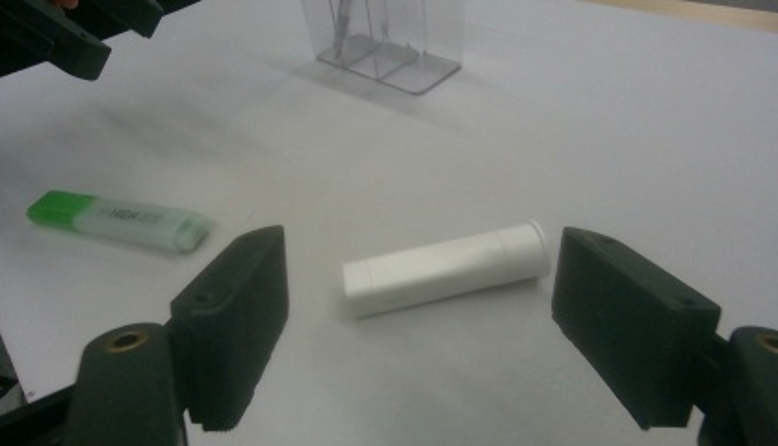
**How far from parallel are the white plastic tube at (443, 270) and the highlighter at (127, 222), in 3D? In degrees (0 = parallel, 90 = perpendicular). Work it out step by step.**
Ends: right (547, 246); left (345, 293)
Axis, left to right (right, down, forward): (0.97, -0.22, 0.01)
Other ends: right (205, 238); left (30, 202)
Other axis, left to right: (0.96, 0.16, -0.25)
Result: 27°

